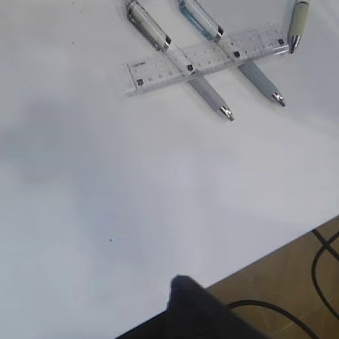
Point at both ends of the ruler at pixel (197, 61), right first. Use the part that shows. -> (286, 36) and (119, 83)
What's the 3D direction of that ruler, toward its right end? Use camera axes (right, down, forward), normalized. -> x=0.83, y=-0.29, z=0.48
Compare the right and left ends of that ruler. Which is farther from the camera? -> Right
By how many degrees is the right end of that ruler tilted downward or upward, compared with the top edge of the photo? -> Up by 16 deg
